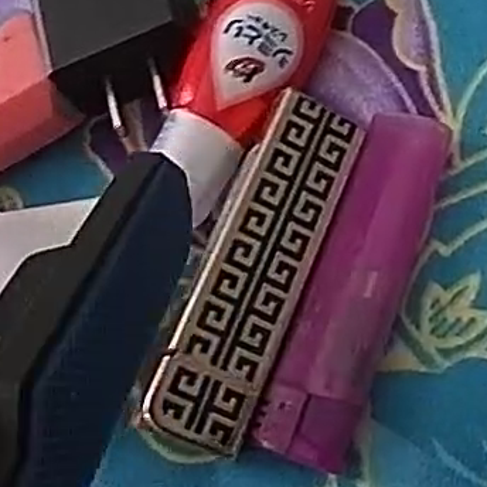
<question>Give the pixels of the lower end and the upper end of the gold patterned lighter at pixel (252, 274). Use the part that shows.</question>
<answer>(183, 444) and (324, 102)</answer>
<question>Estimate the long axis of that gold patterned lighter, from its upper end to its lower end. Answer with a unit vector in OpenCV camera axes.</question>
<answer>(-0.39, 0.89, -0.24)</answer>
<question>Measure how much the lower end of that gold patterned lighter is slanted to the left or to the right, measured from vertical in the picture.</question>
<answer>22° left</answer>
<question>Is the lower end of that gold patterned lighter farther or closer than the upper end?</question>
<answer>closer</answer>
